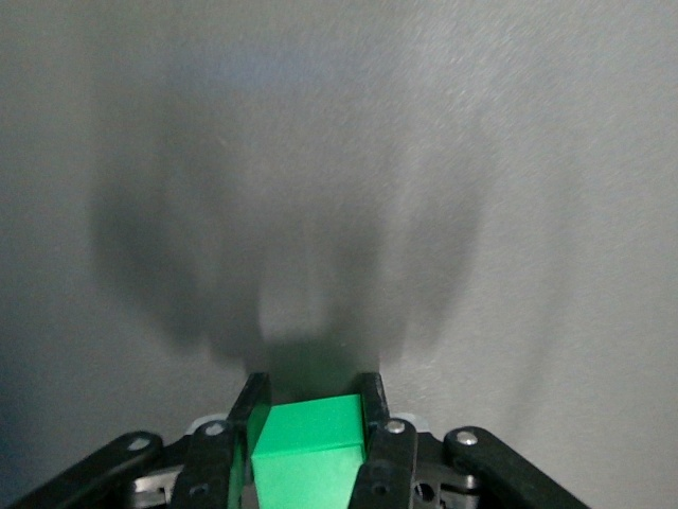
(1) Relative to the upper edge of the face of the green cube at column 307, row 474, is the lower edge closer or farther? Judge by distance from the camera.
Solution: Farther
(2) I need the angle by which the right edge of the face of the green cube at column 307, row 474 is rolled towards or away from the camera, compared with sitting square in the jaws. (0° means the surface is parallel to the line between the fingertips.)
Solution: Away from the camera by 2 degrees
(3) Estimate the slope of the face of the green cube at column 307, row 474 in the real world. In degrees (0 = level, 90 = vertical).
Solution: 5 degrees
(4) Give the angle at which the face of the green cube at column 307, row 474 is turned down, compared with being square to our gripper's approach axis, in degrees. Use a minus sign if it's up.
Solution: 2
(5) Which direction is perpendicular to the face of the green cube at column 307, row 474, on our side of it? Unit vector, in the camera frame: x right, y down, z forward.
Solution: x=0.02, y=0.11, z=-0.99
